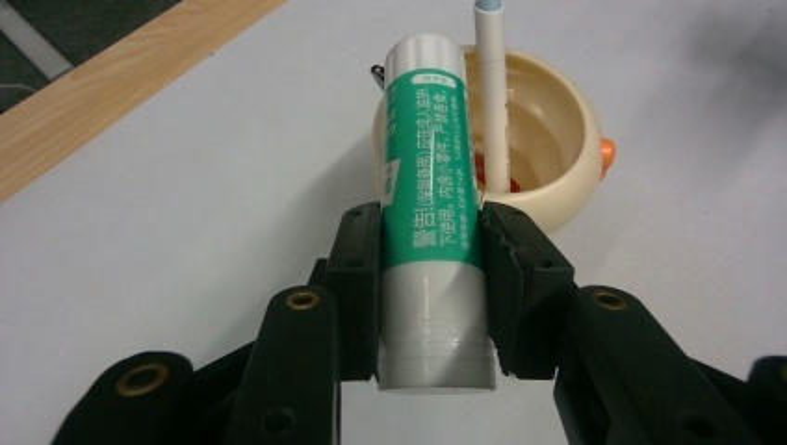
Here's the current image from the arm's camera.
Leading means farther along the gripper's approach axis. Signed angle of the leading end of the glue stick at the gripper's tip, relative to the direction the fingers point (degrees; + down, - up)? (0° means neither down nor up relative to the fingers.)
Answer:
-46
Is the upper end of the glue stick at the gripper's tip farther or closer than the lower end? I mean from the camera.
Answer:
Farther.
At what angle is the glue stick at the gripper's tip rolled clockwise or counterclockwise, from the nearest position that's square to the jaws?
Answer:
Counterclockwise by 1 degree.
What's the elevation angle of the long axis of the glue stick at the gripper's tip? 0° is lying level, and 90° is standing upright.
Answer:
0 degrees.
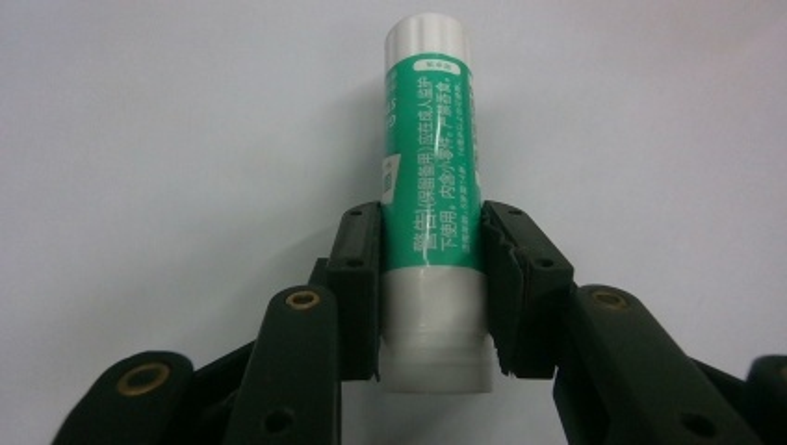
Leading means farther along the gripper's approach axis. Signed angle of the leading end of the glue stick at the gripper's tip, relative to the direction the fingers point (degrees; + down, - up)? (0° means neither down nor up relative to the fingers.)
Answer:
-56
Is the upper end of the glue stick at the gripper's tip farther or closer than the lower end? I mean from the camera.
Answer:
Farther.
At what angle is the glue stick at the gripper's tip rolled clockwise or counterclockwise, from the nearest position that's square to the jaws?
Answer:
0 degrees.
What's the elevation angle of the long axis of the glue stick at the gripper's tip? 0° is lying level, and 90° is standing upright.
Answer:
3 degrees.
